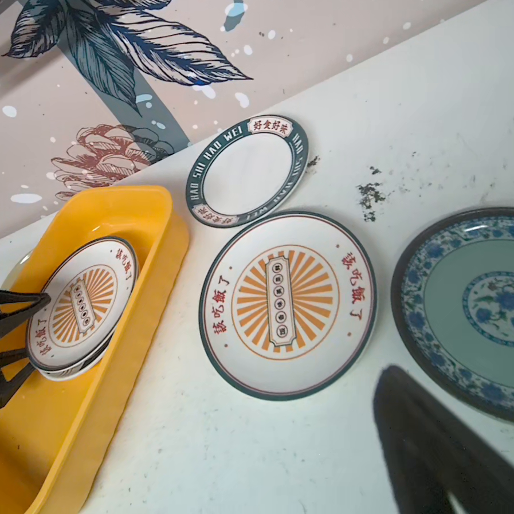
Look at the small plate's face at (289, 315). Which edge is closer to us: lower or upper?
The lower edge
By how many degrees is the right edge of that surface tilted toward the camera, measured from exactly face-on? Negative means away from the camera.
23
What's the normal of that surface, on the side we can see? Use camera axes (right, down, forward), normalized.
(-0.42, -0.49, -0.77)
